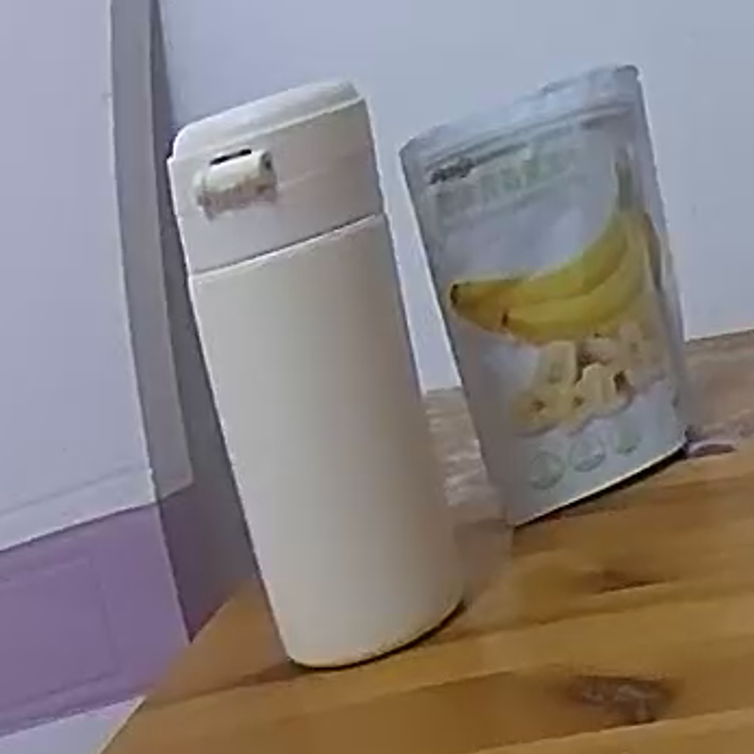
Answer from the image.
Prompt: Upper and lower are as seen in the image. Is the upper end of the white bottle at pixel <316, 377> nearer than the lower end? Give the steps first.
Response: Ends: upper <259, 98>; lower <391, 656>
Axis, lower to upper (right, down, forward): (-0.27, -0.94, -0.22)
Result: yes

